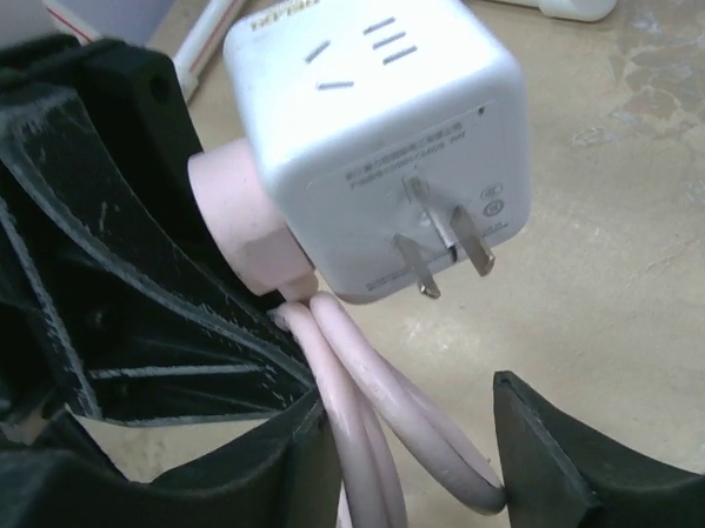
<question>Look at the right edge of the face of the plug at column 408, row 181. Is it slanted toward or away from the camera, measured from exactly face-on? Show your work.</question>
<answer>Normal (right, down, forward): (0.21, 0.61, -0.77)
Result: away from the camera</answer>
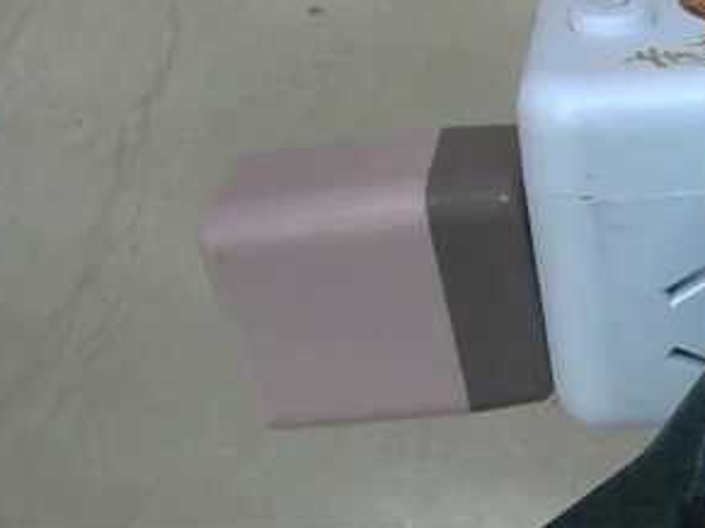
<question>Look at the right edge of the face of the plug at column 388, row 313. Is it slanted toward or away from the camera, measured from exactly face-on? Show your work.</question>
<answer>Normal (right, down, forward): (-0.29, 0.47, -0.83)
Result: toward the camera</answer>
